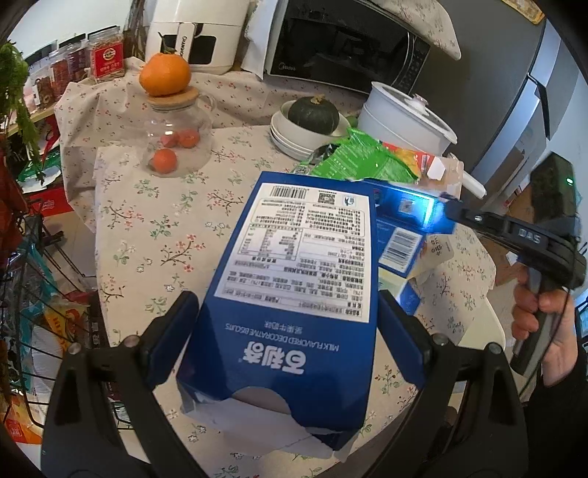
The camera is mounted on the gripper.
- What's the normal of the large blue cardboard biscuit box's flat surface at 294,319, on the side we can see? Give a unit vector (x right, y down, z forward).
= [0.00, -0.63, -0.77]
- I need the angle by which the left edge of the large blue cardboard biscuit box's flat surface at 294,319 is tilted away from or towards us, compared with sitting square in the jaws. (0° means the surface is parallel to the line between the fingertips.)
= 3 deg away
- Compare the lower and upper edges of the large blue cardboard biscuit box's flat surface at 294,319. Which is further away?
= Upper
